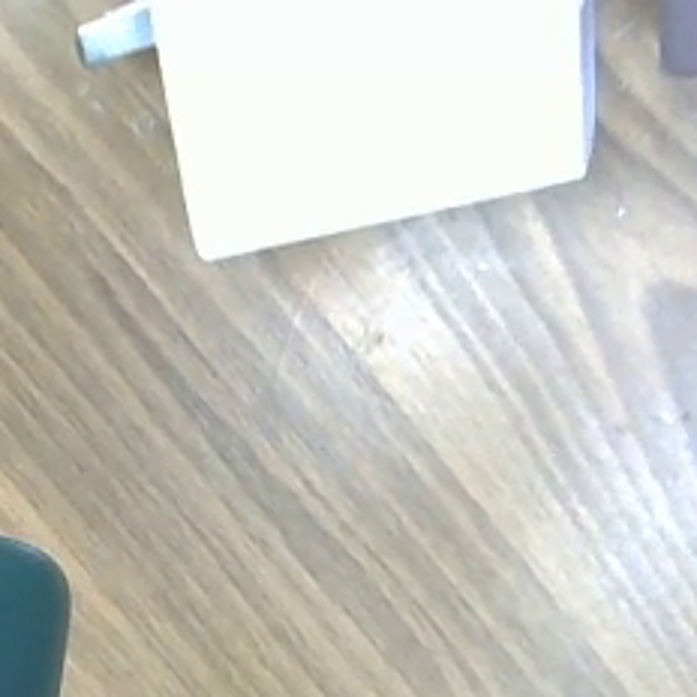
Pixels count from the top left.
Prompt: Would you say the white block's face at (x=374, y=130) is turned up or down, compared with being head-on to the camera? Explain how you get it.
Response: Normal (right, down, forward): (-0.14, 0.36, -0.92)
Result: down

